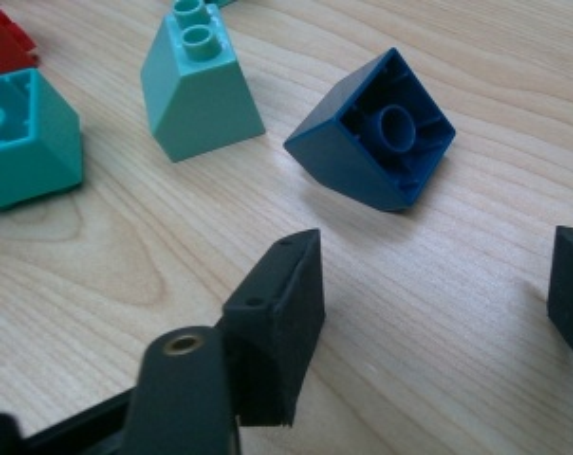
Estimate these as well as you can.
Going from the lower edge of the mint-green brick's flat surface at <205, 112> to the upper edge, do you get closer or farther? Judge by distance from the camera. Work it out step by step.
Normal (right, down, forward): [0.25, 0.74, -0.62]
Result: closer
